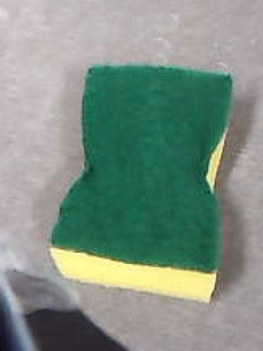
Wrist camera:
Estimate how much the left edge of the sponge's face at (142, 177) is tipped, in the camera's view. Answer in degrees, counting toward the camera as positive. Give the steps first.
Normal (right, down, forward): [-0.11, -0.50, -0.86]
Result: -7

